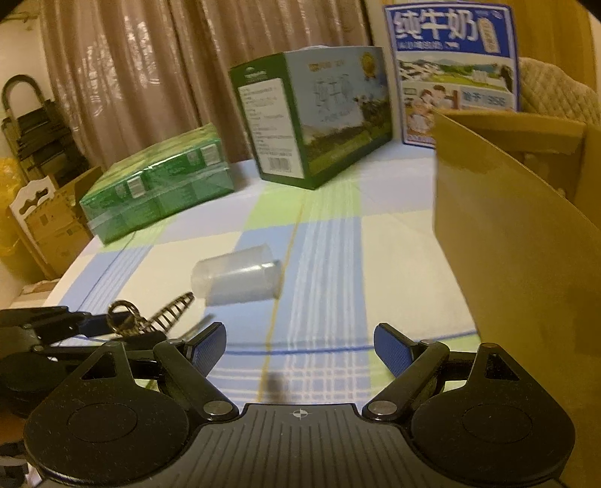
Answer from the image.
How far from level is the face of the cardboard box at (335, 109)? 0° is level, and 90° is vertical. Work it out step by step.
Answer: Normal (right, down, forward): [0.72, 0.27, -0.63]
Up: [-0.19, -0.79, -0.59]
Result: 89°
